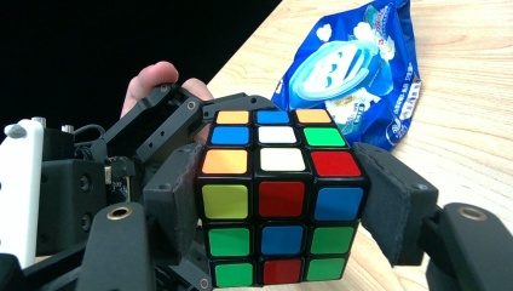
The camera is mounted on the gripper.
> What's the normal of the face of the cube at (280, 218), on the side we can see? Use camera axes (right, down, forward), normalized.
[0.07, 0.43, -0.90]
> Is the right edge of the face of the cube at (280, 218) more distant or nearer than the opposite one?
More distant
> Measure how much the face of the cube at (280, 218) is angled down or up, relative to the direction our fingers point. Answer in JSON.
{"direction": "down", "degrees": 8}
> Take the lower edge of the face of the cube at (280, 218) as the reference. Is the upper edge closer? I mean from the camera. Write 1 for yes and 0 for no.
1
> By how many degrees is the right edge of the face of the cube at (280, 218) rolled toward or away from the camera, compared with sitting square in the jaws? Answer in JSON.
{"direction": "away", "degrees": 4}
